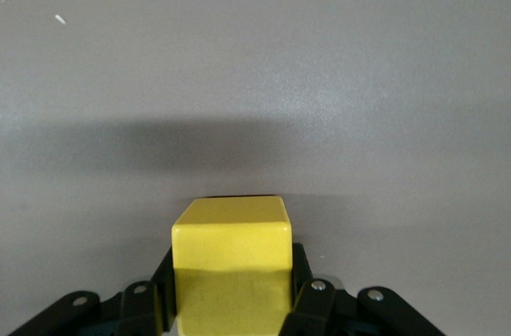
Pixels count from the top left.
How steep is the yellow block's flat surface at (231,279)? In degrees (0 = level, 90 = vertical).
4 degrees

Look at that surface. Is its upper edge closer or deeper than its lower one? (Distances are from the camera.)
closer

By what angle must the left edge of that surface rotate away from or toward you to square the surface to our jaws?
turn it 2 degrees toward me

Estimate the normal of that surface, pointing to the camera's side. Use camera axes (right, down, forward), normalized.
[-0.03, 0.09, -1.00]

